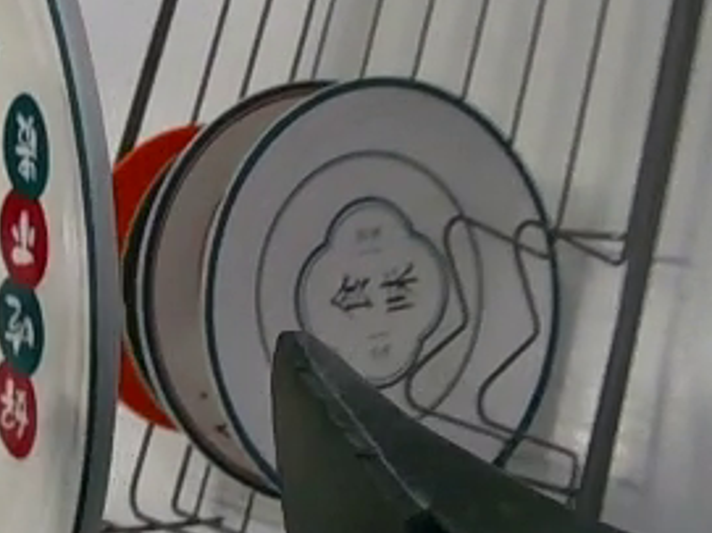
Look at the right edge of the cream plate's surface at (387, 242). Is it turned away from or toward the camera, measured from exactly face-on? away
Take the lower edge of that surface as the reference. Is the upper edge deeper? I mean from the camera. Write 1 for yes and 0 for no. 0
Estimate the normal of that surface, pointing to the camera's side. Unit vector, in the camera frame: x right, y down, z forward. [0.56, 0.21, -0.80]
